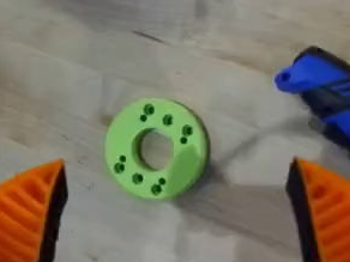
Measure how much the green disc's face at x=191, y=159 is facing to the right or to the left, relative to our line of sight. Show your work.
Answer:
Normal (right, down, forward): [-0.21, -0.03, -0.98]
Result: 10° to the left
